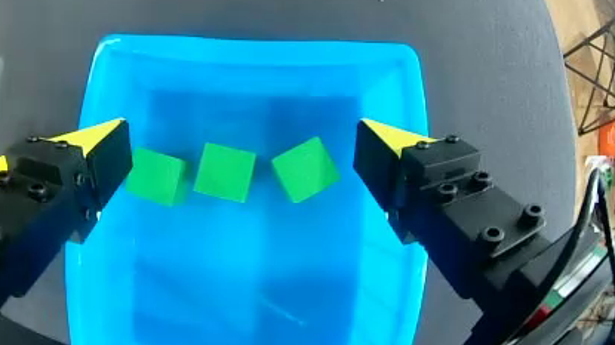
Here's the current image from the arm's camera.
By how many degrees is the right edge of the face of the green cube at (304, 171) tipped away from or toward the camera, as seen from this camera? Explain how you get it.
Normal (right, down, forward): (0.17, 0.02, -0.99)
Result: away by 9 degrees

